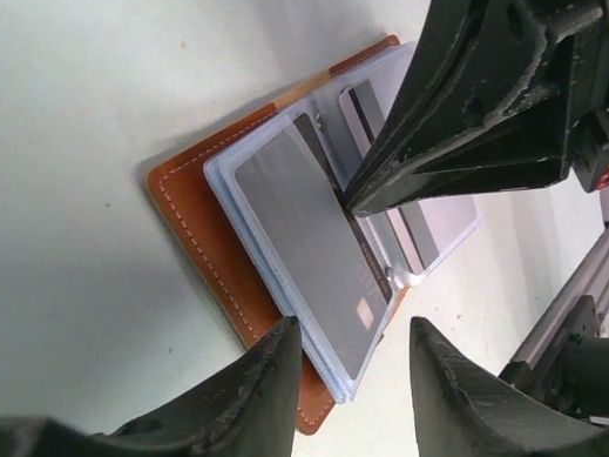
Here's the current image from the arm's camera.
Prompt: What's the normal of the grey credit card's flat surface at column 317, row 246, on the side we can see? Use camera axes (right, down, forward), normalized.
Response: x=0.78, y=-0.19, z=-0.60

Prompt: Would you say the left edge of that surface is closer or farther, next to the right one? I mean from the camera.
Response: Closer

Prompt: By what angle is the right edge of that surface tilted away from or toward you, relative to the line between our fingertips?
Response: 57 degrees away from me

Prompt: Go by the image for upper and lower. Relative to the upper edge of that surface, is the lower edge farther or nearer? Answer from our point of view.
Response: Nearer

